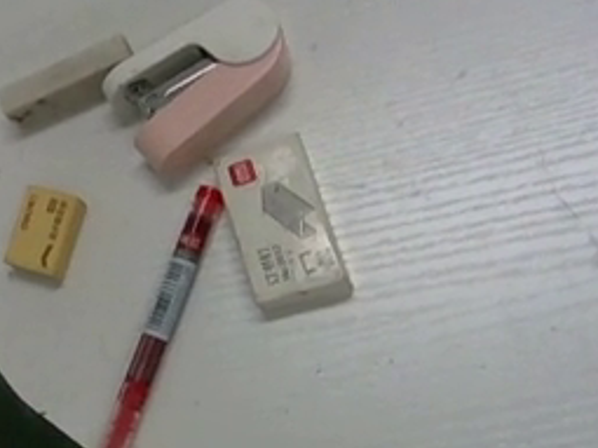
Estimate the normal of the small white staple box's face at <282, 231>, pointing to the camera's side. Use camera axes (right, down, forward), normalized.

x=-0.13, y=-0.26, z=-0.96

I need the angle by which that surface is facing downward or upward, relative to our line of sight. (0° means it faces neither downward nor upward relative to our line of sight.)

Upward by 15 deg.

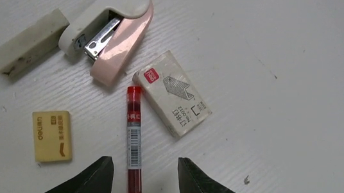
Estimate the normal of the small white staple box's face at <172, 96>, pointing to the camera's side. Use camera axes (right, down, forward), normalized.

x=0.22, y=-0.18, z=-0.96

